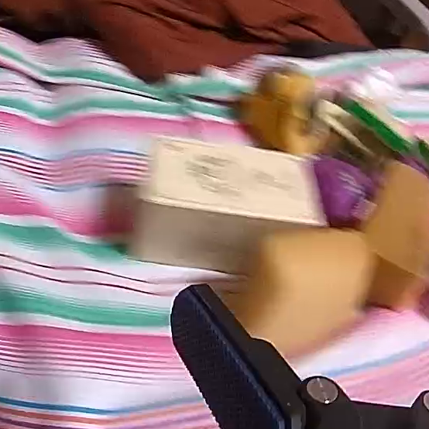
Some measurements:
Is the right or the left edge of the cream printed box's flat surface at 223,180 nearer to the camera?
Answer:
Left.
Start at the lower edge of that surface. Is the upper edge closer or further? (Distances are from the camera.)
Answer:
Further.
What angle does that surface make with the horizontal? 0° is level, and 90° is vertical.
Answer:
2 degrees.
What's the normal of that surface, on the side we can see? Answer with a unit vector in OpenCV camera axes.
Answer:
x=0.26, y=-0.62, z=-0.74
